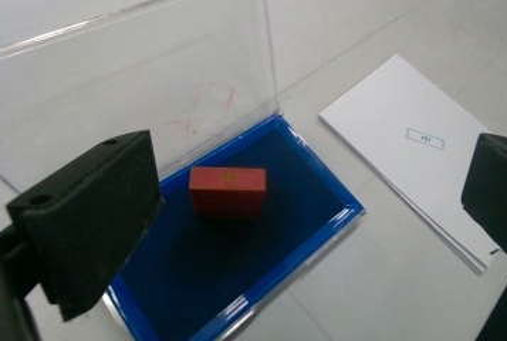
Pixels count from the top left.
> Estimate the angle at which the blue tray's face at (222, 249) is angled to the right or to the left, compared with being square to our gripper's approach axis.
to the right by 14°
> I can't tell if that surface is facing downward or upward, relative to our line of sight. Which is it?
upward
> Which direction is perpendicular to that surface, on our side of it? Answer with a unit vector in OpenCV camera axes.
[0.07, -0.44, -0.90]
